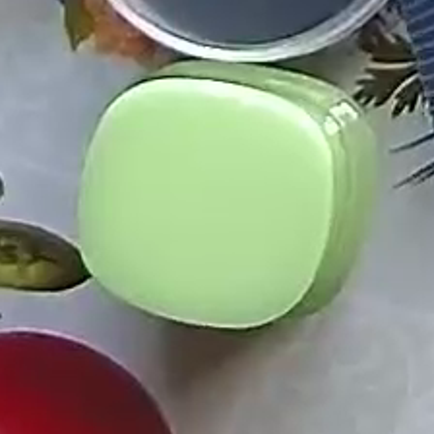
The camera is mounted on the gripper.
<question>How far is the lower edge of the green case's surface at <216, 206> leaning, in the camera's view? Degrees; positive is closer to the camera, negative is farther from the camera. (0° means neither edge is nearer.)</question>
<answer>-6</answer>
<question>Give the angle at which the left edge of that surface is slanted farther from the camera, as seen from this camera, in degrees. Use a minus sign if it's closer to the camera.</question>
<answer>14</answer>
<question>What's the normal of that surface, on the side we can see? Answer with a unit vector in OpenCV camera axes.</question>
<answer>[-0.23, 0.11, -0.97]</answer>
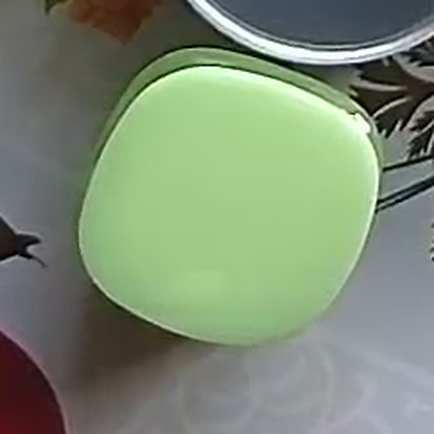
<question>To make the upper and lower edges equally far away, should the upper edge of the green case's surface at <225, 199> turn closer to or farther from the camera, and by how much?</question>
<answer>turn it farther from the camera by 6 degrees</answer>
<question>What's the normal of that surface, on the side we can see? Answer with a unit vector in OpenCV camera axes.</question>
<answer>[-0.01, 0.12, -0.99]</answer>
